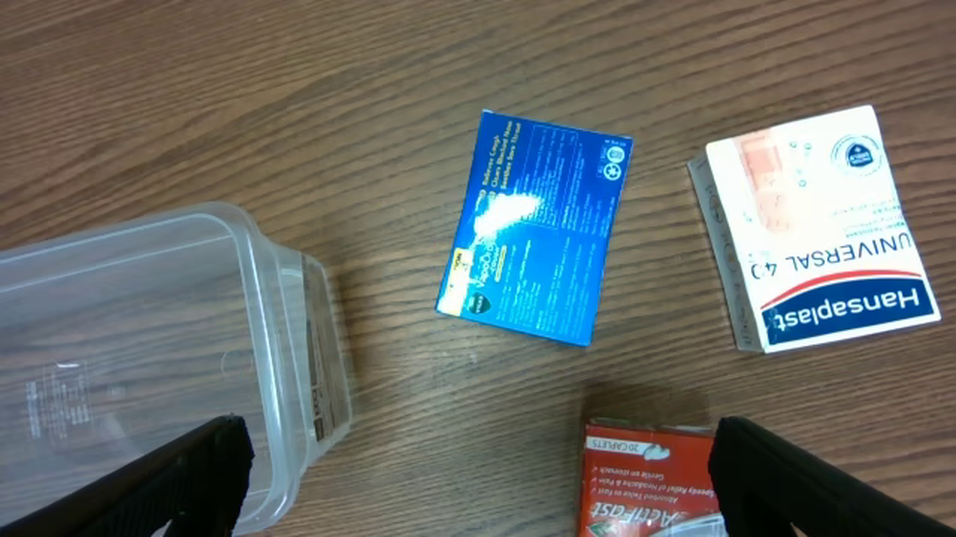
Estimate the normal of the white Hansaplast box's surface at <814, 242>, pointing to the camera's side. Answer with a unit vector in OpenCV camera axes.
x=-0.14, y=-0.11, z=-0.98
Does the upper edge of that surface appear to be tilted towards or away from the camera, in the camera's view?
Away
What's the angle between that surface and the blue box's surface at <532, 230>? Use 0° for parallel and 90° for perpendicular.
3 degrees
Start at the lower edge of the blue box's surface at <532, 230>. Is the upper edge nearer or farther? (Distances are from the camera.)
Farther
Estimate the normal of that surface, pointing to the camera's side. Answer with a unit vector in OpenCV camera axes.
x=-0.09, y=-0.11, z=-0.99
